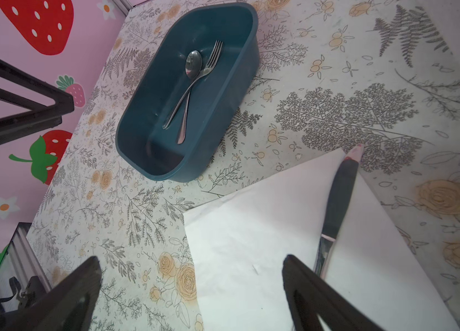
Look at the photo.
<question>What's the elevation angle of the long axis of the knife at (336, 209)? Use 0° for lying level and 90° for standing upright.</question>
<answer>1°</answer>
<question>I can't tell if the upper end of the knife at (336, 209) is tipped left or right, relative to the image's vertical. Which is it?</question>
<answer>right</answer>
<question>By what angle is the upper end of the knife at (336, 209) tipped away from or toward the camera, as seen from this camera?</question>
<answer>10° away from the camera</answer>
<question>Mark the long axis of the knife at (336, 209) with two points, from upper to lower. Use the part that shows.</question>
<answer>(356, 143) and (316, 275)</answer>
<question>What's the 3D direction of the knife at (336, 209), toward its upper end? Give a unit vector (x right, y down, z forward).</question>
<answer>x=0.36, y=-0.92, z=0.18</answer>
